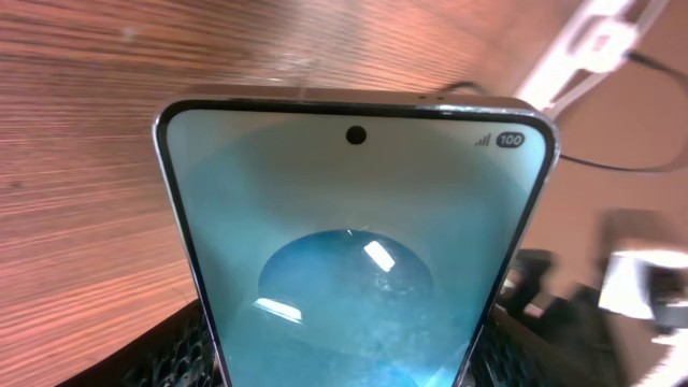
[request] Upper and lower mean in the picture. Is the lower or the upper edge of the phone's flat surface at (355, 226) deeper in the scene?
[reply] Lower.
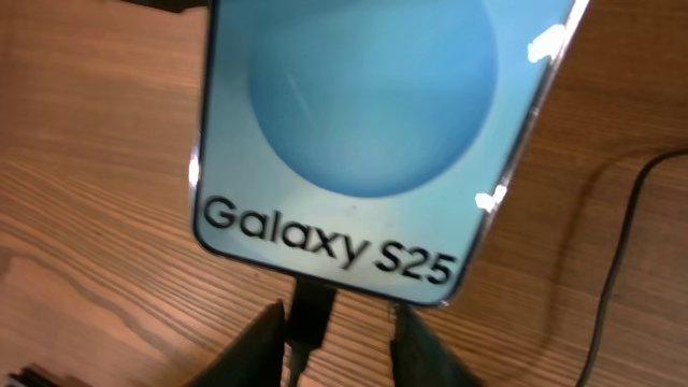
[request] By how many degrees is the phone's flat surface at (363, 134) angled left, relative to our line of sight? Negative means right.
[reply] 3
